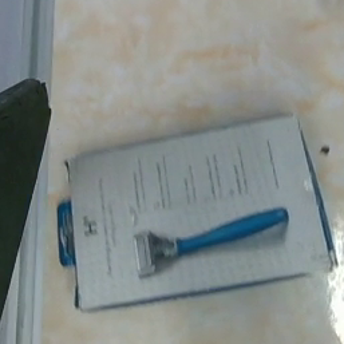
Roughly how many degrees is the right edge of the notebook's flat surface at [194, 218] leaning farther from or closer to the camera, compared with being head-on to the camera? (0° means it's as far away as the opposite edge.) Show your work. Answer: Normal (right, down, forward): [-0.22, -0.07, -0.97]
Result: 10 degrees closer
